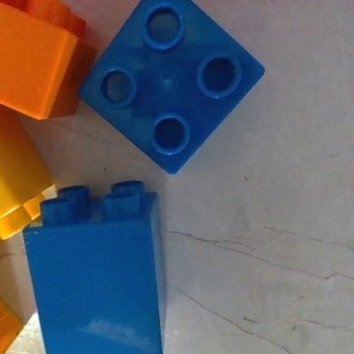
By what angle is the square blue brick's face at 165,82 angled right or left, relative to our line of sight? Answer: 4 degrees left
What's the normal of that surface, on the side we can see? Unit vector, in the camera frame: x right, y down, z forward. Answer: [-0.05, 0.13, -0.99]
